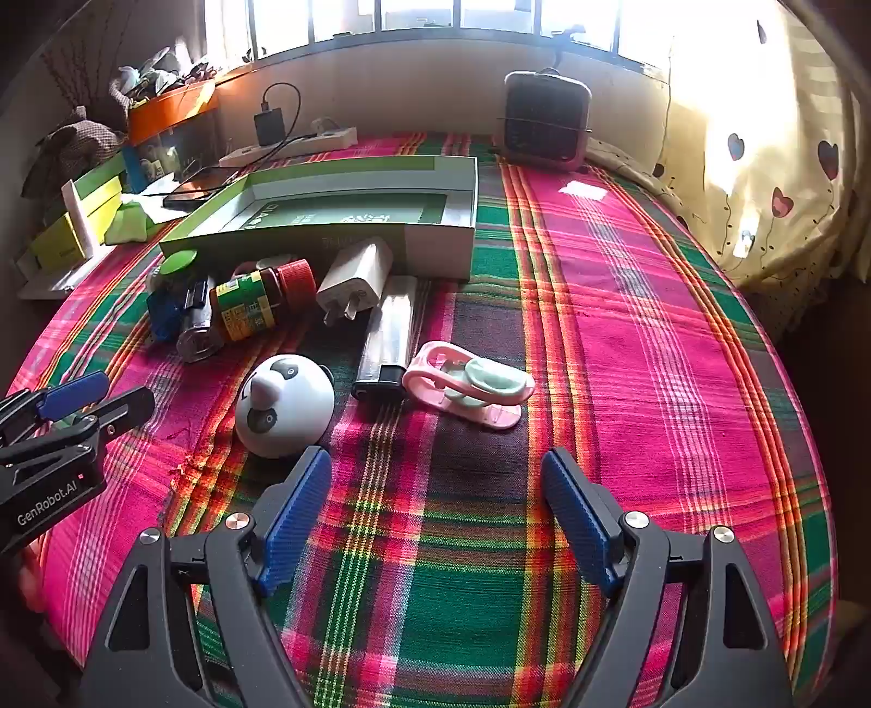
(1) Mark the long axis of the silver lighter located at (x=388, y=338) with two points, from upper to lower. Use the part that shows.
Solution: (x=403, y=274) and (x=374, y=403)
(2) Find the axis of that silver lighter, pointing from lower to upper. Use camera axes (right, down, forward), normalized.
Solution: [0.06, -0.74, 0.67]
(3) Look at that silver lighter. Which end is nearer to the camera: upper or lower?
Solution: The lower end
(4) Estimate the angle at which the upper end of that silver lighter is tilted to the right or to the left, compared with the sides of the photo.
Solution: 12 degrees to the right
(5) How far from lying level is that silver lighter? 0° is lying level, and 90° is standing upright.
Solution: 0 degrees
